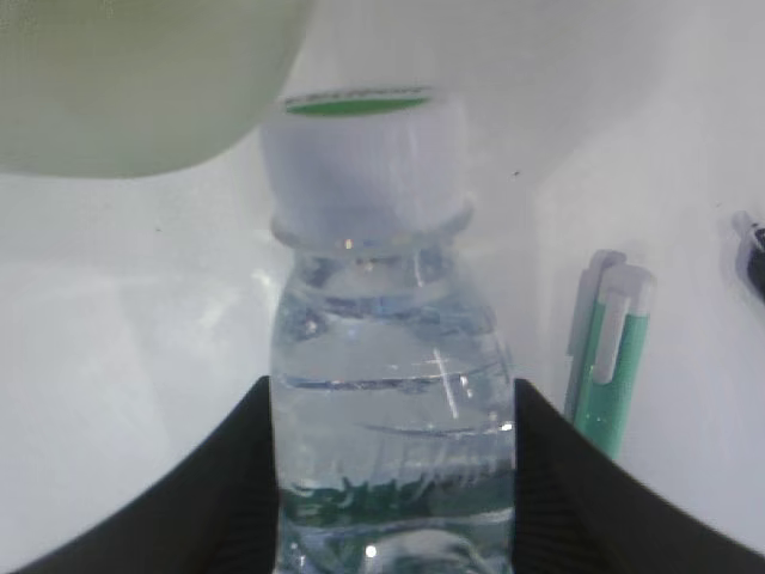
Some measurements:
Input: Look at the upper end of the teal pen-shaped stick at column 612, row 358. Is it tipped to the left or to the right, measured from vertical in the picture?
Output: Right
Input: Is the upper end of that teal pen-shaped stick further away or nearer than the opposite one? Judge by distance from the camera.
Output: Nearer
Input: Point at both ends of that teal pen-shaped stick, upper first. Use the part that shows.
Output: column 631, row 265 and column 593, row 452
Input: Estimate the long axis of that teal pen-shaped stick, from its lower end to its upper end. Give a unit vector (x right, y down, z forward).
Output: [0.03, -0.92, -0.40]
